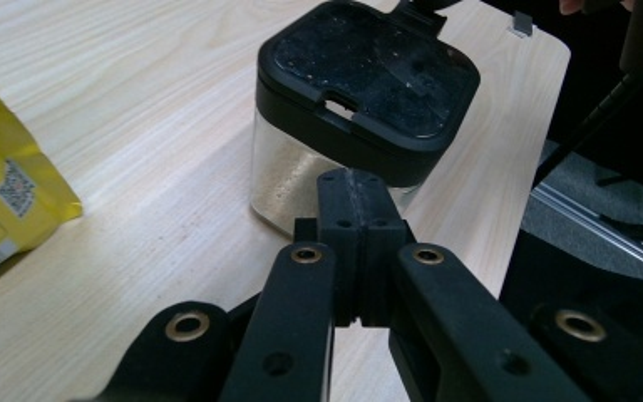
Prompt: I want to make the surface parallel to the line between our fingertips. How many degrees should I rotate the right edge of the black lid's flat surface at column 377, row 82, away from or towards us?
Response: Turn it towards us by 13 degrees

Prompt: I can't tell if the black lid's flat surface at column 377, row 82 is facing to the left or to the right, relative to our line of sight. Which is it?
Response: Right

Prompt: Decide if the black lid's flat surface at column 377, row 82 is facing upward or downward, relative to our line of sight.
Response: Up

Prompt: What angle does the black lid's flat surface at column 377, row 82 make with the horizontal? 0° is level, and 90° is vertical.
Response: 2 degrees

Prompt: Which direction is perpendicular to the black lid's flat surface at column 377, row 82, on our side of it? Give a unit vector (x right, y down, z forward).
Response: (0.22, -0.54, -0.81)

